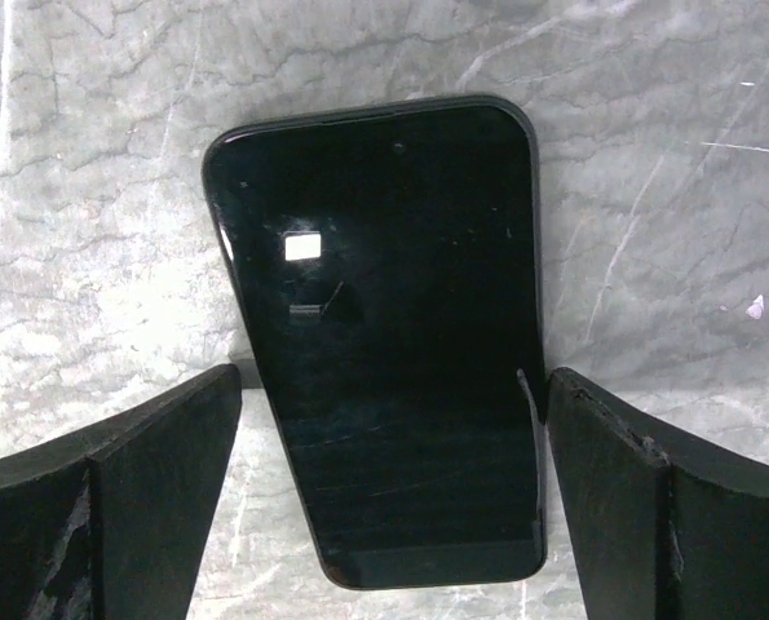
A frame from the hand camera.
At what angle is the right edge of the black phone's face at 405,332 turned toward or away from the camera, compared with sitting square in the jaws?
0 deg
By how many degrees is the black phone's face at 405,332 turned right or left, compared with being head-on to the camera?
2 deg left
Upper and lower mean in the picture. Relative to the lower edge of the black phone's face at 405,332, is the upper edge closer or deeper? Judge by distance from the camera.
closer
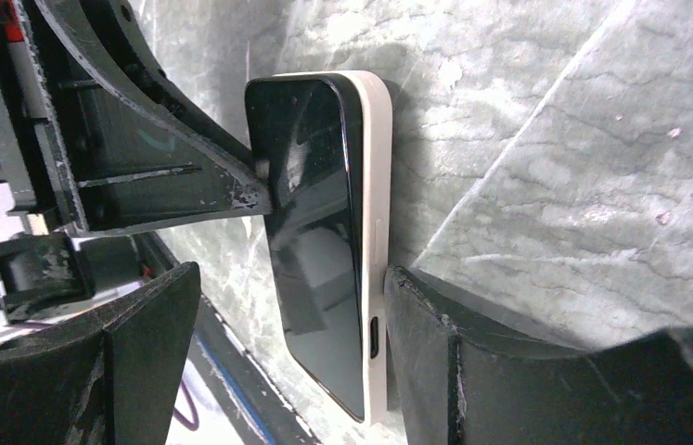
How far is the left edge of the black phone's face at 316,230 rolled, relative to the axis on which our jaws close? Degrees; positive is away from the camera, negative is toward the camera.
54
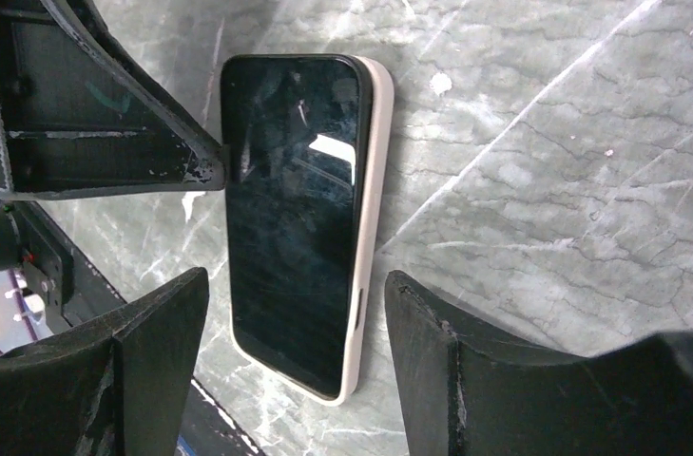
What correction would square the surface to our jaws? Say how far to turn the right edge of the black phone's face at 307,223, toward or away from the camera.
turn it 35 deg away from the camera
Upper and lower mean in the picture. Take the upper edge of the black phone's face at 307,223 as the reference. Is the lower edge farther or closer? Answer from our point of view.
farther
